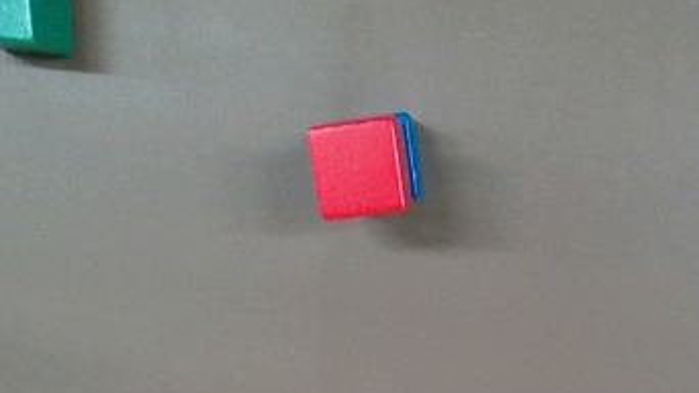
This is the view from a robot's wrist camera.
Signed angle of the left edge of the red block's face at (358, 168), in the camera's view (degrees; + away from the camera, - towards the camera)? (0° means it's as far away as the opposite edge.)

14

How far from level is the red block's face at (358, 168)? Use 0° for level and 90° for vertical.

6 degrees

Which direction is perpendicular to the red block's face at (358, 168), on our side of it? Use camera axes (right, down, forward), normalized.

(-0.25, 0.04, -0.97)

